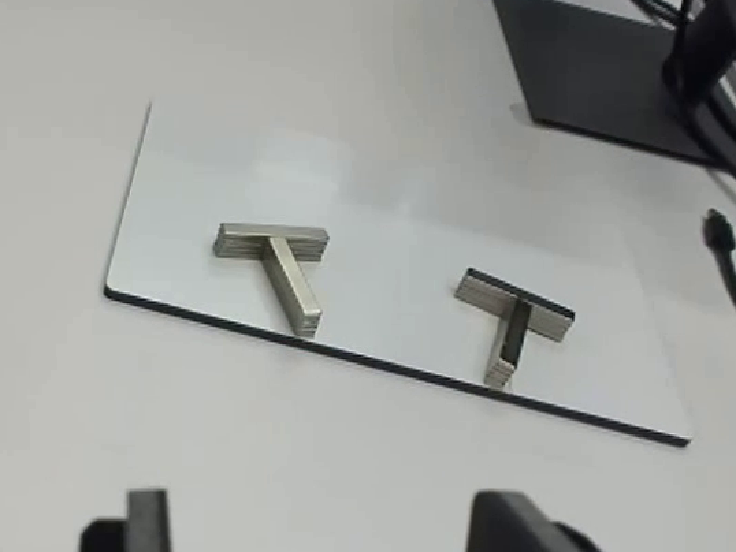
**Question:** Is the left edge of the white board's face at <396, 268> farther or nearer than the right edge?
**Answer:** nearer

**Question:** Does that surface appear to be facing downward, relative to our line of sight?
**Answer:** no

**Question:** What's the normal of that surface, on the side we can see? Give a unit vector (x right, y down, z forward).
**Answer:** [0.35, -0.77, -0.54]

